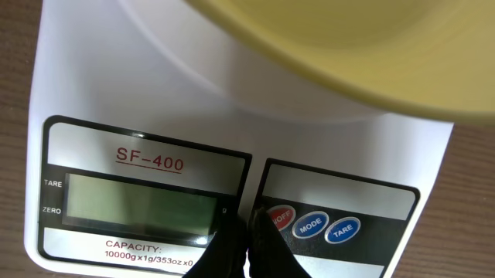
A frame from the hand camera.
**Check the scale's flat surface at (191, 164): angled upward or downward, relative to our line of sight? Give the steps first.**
Normal (right, down, forward): (0.11, 0.26, -0.96)
Result: down

